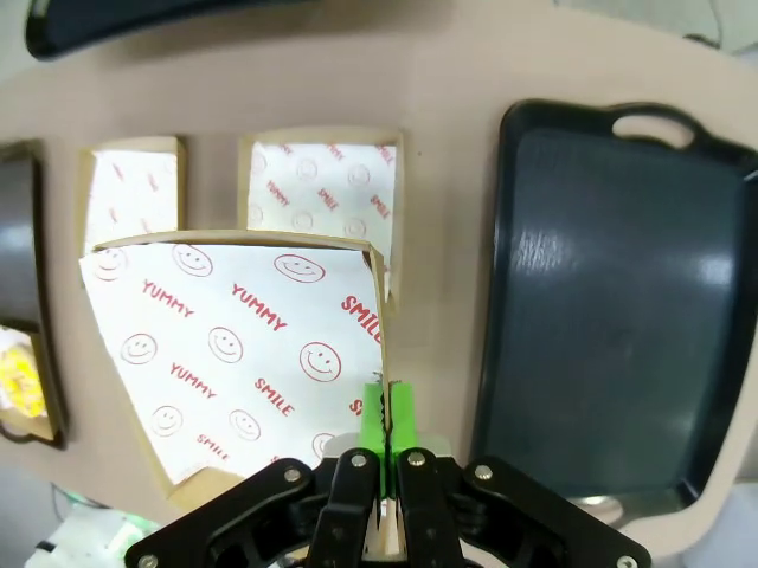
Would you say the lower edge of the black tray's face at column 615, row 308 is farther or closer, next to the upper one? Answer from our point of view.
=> farther
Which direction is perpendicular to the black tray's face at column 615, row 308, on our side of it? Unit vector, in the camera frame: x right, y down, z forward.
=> [-0.09, 0.19, -0.98]
